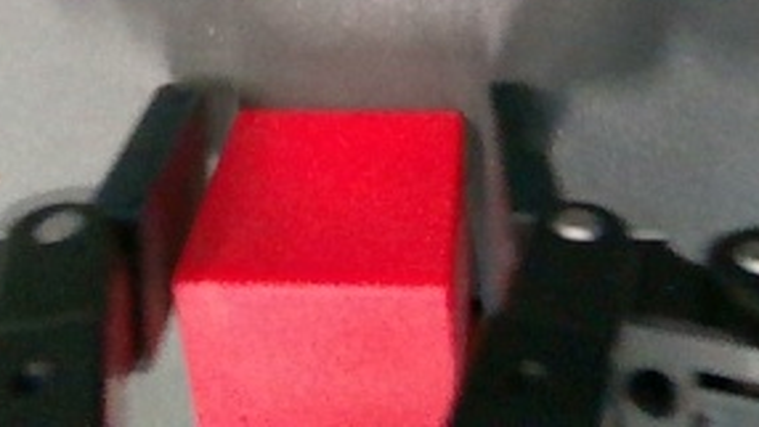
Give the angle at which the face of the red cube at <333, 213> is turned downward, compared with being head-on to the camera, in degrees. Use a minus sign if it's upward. -55
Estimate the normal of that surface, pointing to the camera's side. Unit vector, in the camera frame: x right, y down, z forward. (-0.02, -0.82, -0.57)
